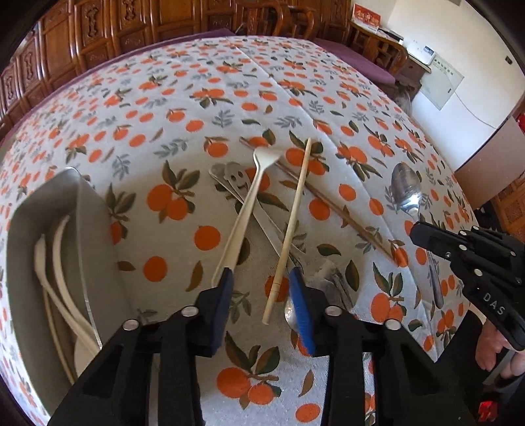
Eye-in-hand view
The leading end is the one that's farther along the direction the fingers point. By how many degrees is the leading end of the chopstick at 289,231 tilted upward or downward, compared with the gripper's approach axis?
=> upward by 50 degrees
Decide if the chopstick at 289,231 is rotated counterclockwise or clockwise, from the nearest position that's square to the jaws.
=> clockwise
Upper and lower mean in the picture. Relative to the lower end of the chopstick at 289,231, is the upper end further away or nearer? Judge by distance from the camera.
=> further away
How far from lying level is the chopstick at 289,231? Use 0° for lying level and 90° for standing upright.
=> 1 degree
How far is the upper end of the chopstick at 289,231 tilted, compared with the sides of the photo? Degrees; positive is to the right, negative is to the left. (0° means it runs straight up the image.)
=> 14
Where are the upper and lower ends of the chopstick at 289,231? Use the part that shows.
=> 310,138 and 264,324
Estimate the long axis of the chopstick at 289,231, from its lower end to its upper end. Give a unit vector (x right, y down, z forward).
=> [0.27, -0.85, 0.45]
